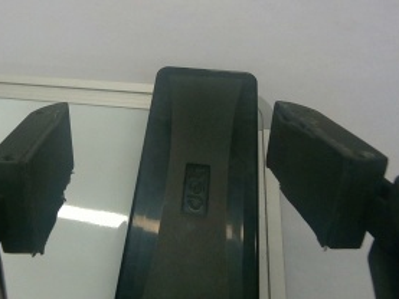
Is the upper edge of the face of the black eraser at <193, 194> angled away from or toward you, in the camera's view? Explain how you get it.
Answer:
Normal (right, down, forward): [0.09, -0.45, -0.89]
Result: Away.
